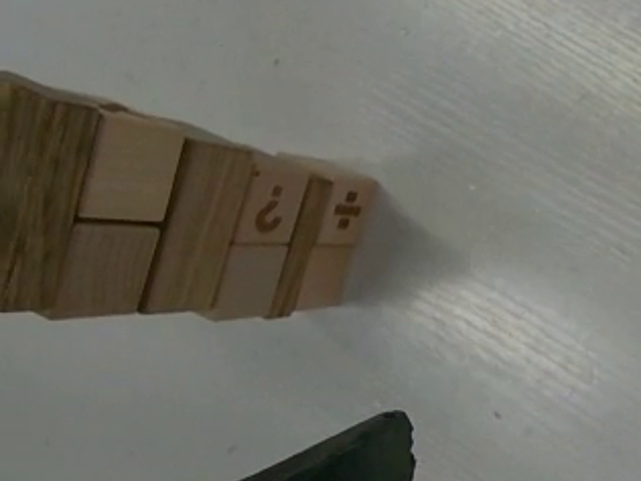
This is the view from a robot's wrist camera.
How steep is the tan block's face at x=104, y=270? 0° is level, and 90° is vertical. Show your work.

Normal (right, down, forward): x=0.74, y=0.34, z=-0.58
Up: x=-0.58, y=0.00, z=-0.82
Result: 88°.

